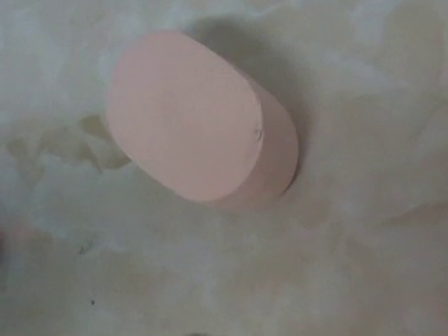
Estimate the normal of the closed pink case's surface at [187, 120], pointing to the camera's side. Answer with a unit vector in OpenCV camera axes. x=-0.62, y=-0.20, z=-0.76
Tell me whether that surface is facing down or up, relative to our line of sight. up
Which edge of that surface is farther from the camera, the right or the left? left
